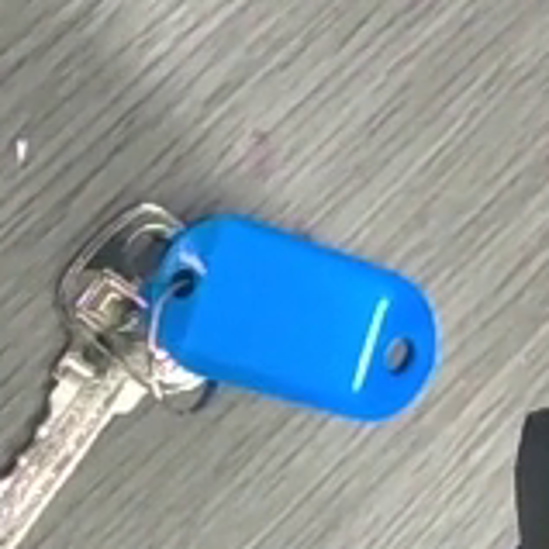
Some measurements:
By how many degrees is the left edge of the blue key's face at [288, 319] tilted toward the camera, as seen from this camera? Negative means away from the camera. 29
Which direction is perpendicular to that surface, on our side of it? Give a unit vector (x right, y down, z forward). x=0.46, y=0.14, z=-0.87
